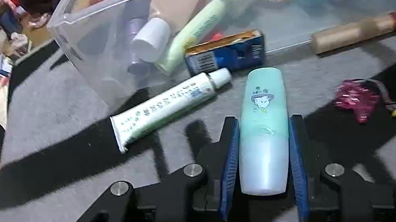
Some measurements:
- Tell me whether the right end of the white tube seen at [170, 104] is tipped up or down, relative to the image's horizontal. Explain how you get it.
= Ends: right [229, 71]; left [112, 136]
Result: Up
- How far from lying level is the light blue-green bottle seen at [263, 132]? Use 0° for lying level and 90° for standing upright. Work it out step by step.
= Ends: lower [262, 195]; upper [263, 67]
Axis, upper to lower (right, down, forward): [-0.16, 0.87, -0.47]
Up: [-0.26, -0.50, -0.82]
Result: 0 degrees
